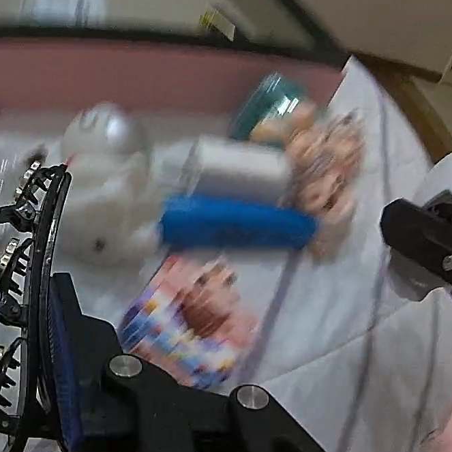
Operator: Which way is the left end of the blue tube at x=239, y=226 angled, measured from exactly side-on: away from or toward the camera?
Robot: Toward.
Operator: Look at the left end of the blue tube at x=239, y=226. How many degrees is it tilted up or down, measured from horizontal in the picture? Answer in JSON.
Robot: {"direction": "up", "degrees": 4}
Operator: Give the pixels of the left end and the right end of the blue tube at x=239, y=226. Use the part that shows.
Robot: x=158, y=220 and x=318, y=231
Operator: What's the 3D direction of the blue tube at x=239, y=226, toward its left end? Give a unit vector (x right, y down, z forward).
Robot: x=-0.88, y=-0.07, z=-0.46
